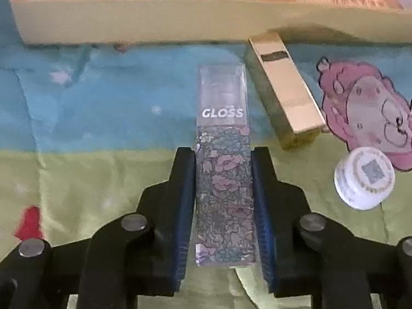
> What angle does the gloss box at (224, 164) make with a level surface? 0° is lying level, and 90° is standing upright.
7 degrees
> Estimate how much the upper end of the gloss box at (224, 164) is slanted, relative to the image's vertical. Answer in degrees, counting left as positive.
2
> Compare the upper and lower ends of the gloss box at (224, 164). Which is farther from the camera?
the upper end
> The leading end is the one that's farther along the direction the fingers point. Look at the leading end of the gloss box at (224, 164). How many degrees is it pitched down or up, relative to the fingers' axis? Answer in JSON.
{"direction": "up", "degrees": 42}
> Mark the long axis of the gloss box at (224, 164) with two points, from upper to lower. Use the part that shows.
(221, 60) and (227, 268)
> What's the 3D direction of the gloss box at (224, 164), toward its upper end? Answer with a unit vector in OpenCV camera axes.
[0.00, -0.95, 0.32]
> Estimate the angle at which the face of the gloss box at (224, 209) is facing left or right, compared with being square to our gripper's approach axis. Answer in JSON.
{"direction": "right", "degrees": 2}
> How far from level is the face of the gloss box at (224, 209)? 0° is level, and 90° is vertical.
14 degrees
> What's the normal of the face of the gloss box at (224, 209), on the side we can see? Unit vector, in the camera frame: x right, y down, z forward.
[-0.01, -0.24, -0.97]
